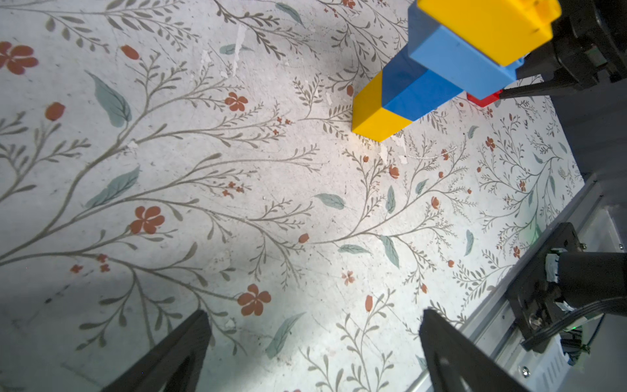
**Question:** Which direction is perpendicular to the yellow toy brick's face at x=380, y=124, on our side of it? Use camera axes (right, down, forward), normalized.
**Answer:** (-0.11, 0.94, -0.32)

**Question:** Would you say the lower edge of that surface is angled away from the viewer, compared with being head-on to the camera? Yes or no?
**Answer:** yes

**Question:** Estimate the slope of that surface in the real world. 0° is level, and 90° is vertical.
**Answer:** 86 degrees

